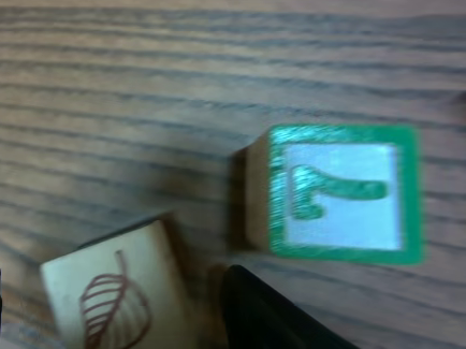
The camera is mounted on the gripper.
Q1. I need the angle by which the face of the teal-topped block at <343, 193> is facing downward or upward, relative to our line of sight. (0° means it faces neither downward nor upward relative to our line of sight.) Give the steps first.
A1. Normal (right, down, forward): [0.09, -0.09, -0.99]
Result: 3 deg upward.

